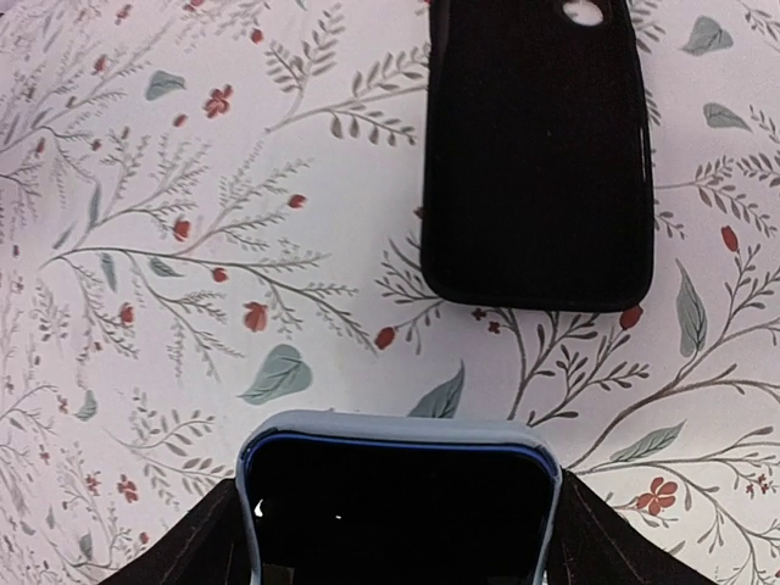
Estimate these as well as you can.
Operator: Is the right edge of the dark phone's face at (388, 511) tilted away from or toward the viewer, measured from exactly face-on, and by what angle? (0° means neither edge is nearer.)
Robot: Toward by 5 degrees
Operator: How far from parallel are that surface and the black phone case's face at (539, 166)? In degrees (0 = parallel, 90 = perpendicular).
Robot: 12 degrees
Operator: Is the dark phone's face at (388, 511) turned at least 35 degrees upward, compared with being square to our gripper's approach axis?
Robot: No
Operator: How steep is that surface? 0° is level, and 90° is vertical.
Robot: 11 degrees
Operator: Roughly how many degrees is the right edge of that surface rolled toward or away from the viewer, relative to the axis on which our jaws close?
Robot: Toward by 3 degrees
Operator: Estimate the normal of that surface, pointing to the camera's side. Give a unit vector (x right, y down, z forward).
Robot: [-0.07, 0.03, -1.00]
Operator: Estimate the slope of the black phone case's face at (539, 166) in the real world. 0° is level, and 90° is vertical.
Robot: 1 degree
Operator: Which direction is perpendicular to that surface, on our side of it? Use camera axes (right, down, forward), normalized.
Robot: [-0.25, -0.05, -0.97]
